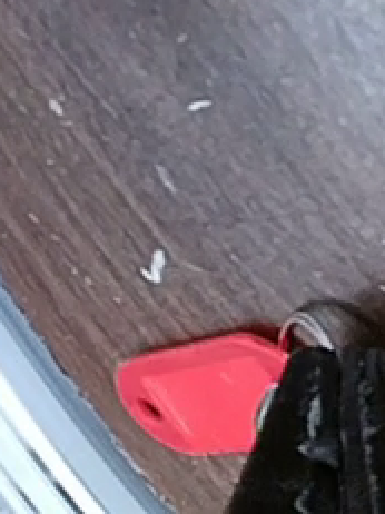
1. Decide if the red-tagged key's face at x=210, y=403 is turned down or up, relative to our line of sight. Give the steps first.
Normal (right, down, forward): x=-0.63, y=0.44, z=-0.64
Result: down
